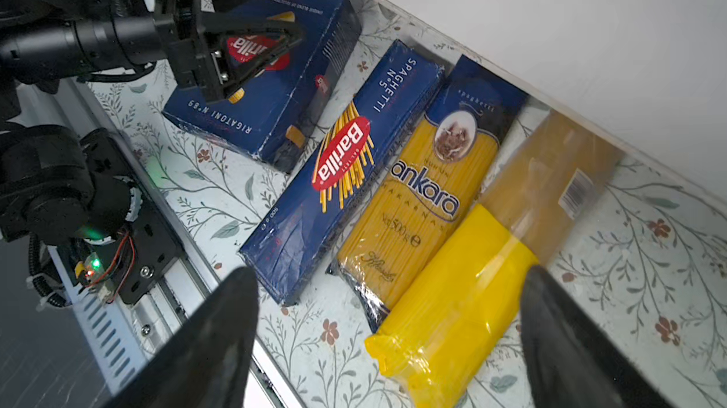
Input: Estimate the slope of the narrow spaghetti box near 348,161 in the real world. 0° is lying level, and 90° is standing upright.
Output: 0°.
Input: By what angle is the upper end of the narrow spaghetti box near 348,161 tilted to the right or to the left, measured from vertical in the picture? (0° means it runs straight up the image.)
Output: 34° right.
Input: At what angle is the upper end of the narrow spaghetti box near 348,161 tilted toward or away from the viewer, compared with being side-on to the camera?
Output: 4° away.
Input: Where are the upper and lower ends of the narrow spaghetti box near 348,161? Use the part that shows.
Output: 423,52 and 261,288
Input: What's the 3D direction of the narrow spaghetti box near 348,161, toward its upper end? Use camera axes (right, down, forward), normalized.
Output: (0.58, -0.81, 0.00)
